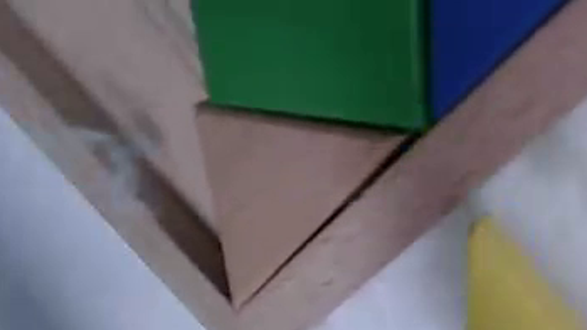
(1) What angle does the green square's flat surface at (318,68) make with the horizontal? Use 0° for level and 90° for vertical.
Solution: 1 degree
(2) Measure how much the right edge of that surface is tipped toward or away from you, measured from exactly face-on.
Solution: toward by 35 degrees
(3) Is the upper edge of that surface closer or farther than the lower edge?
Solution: closer
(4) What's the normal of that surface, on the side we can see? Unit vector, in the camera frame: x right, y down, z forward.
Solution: x=-0.58, y=0.31, z=-0.75
